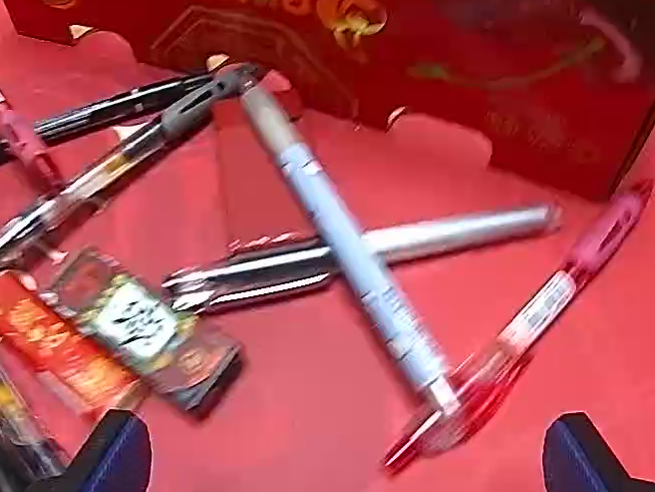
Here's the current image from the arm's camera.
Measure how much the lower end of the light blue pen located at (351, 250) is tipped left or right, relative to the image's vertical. Right by 32°.
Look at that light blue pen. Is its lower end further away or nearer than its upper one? Nearer.
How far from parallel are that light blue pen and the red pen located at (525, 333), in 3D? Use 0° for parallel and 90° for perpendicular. 72°.
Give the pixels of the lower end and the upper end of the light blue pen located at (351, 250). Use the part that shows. (453, 413) and (249, 88)
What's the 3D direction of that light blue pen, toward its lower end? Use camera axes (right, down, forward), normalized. x=0.46, y=0.76, z=-0.46
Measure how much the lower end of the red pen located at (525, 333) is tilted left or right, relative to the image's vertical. Left by 40°.
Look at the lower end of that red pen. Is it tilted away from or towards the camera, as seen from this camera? Towards the camera.
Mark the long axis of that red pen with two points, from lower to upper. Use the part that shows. (395, 479) and (645, 179)
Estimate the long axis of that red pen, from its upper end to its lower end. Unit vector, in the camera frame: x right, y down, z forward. x=-0.70, y=0.64, z=-0.31
